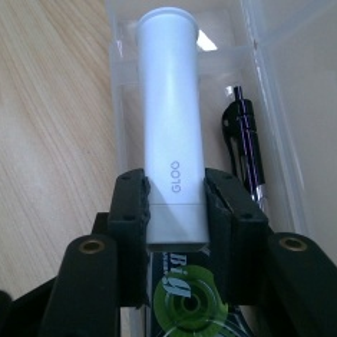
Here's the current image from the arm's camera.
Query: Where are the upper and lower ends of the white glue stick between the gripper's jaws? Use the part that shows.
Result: x=165, y=7 and x=182, y=251
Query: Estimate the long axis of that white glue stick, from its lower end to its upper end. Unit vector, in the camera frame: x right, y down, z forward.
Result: (-0.06, -0.97, 0.25)
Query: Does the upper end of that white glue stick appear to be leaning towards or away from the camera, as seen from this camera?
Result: away
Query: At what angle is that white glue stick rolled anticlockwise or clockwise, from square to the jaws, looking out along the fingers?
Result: anticlockwise by 3°
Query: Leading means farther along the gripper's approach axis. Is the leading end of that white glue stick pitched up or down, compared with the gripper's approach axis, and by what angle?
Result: up by 58°
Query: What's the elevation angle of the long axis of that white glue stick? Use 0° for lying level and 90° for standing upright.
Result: 0°
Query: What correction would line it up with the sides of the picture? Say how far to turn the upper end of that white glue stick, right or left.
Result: turn it right by 4°
